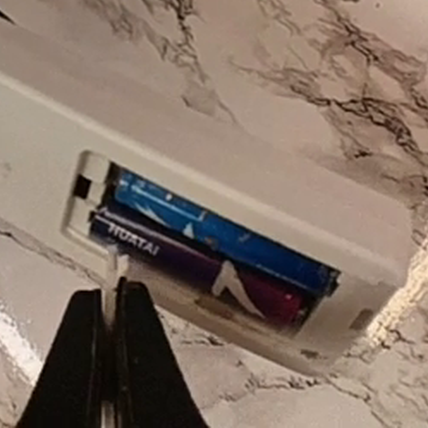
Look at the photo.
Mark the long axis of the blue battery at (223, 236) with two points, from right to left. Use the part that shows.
(335, 287) and (114, 181)
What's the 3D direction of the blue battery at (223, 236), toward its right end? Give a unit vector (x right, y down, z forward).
(0.90, 0.45, 0.01)
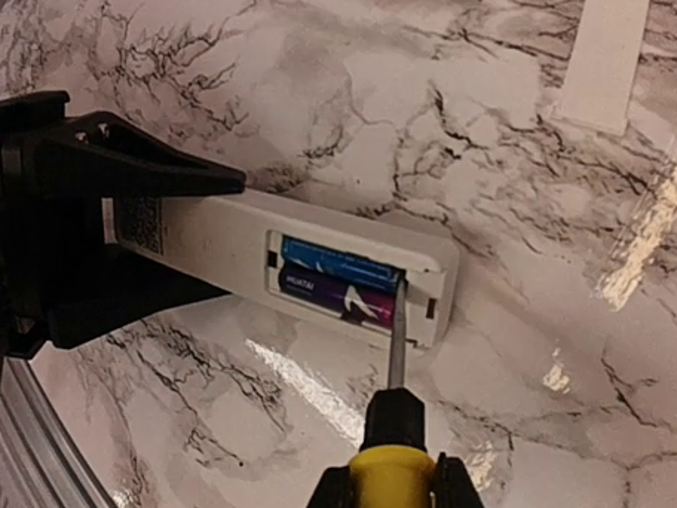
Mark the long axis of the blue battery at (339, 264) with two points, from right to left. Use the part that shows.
(397, 281) and (281, 247)
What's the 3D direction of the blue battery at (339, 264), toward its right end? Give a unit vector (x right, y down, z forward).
(0.88, 0.25, -0.40)
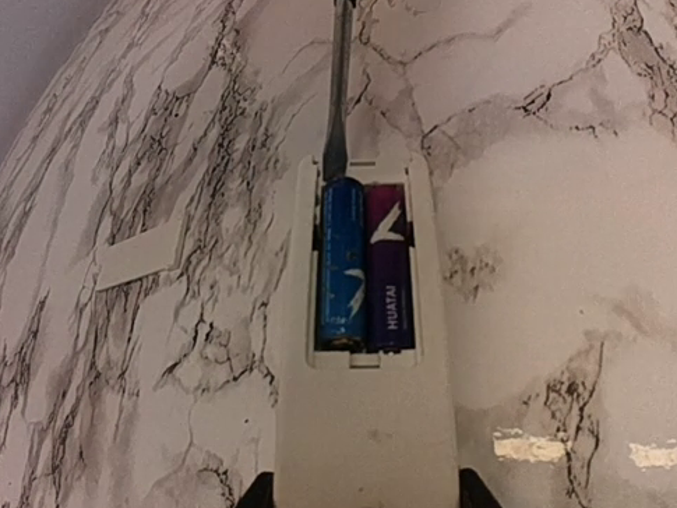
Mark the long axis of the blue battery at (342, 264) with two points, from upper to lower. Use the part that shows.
(344, 177) and (341, 350)
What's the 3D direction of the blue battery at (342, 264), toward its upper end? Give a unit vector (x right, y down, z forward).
(0.02, -0.86, 0.50)
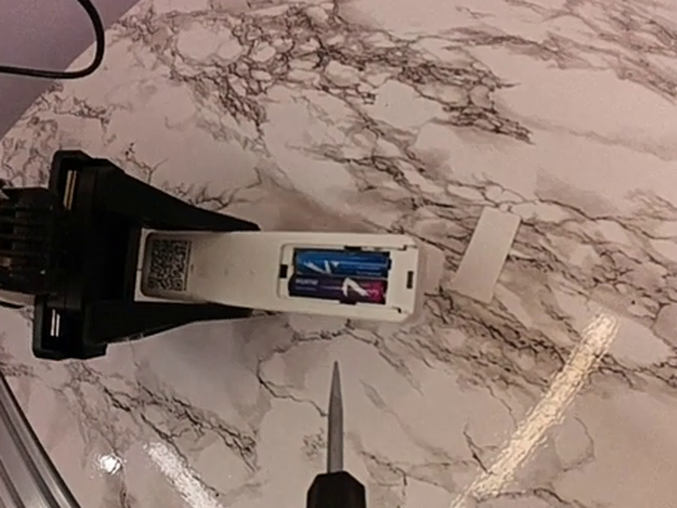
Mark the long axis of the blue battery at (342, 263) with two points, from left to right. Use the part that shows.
(294, 261) and (389, 265)
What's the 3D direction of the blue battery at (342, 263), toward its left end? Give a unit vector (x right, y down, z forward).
(-0.92, -0.03, 0.39)
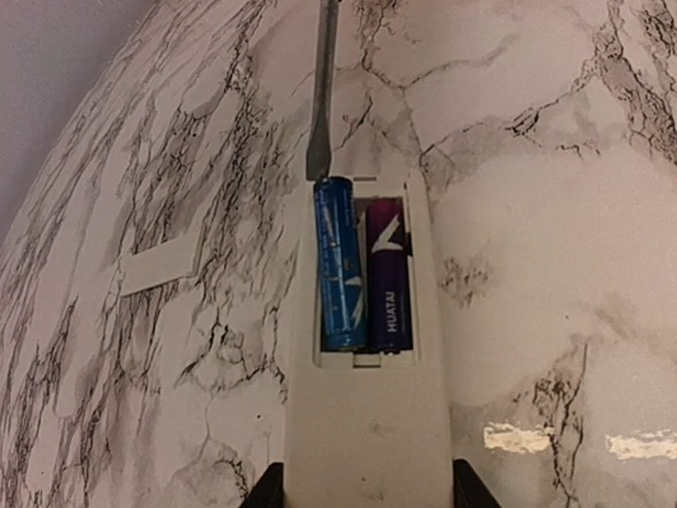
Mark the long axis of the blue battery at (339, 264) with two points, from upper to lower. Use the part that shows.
(330, 177) and (349, 350)
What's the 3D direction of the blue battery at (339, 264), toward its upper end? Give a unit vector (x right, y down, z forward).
(-0.10, -0.93, 0.37)
